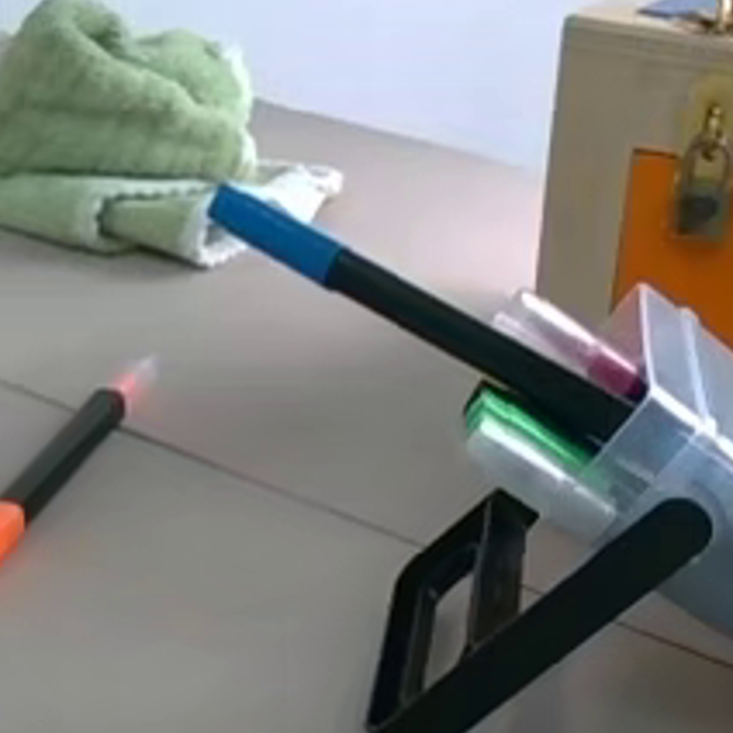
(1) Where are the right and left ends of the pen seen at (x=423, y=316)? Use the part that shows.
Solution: (x=620, y=432) and (x=214, y=195)
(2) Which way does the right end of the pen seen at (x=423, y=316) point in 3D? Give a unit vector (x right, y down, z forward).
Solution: [0.82, 0.47, -0.31]
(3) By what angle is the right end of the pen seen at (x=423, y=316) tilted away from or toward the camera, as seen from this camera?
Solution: toward by 18 degrees
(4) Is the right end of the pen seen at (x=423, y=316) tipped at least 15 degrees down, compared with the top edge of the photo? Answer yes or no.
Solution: yes
